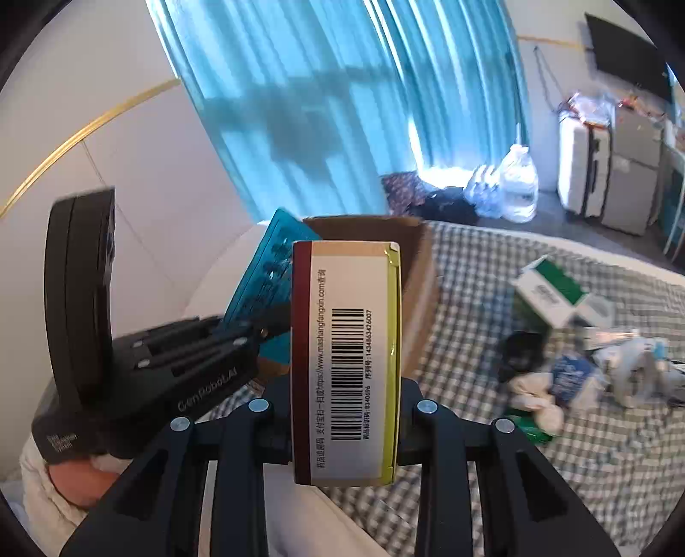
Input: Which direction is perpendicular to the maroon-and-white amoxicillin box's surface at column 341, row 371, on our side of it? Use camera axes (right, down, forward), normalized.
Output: [0.00, -0.20, -0.98]
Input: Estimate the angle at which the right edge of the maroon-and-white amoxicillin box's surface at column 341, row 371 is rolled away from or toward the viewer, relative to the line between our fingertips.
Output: 0 deg.
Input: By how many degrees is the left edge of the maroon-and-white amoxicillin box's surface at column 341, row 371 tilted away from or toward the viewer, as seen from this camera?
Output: 0 deg.
